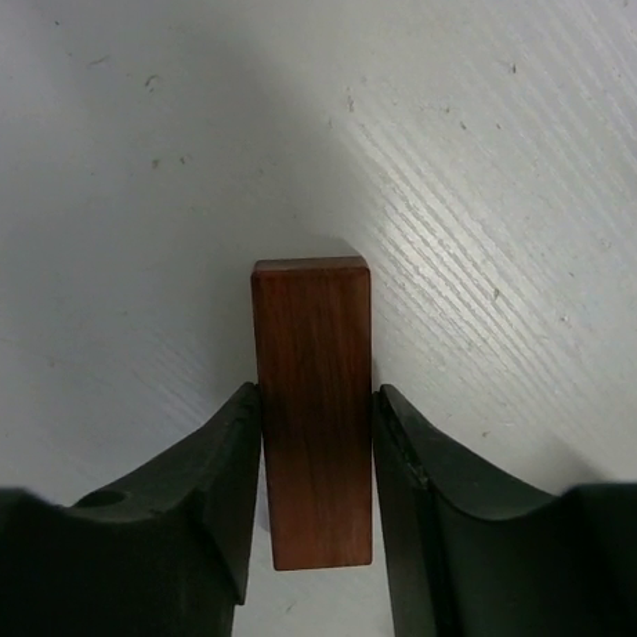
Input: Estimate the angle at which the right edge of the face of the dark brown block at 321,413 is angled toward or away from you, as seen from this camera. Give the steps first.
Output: Normal (right, down, forward): (0.06, 0.31, -0.95)
Result: 4° away
